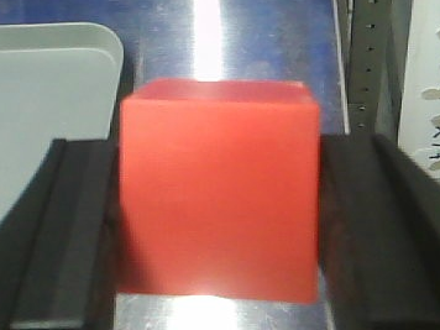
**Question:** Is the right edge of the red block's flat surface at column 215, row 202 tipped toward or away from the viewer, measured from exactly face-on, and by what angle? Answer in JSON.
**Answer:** {"direction": "toward", "degrees": 2}

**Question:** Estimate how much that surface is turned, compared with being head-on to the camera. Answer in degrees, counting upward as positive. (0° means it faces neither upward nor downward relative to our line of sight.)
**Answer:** -24

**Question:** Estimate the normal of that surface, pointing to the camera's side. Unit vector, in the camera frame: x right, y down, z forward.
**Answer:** x=-0.02, y=0.35, z=-0.94

